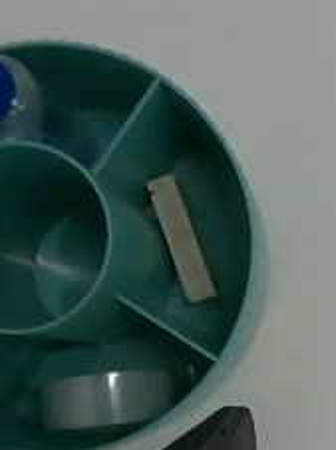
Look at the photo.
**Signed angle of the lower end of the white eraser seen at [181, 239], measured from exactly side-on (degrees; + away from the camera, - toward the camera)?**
-14

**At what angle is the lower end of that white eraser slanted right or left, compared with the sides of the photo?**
Right by 19 degrees.

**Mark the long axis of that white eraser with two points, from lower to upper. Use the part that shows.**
[202, 301] and [159, 176]

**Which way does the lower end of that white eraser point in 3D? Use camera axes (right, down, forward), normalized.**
[0.29, 0.92, -0.26]

